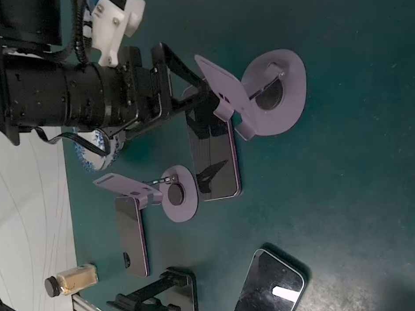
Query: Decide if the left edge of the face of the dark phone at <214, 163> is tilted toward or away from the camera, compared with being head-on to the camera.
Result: Away
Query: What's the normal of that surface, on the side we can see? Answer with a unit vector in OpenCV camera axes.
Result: (-0.66, 0.00, -0.75)
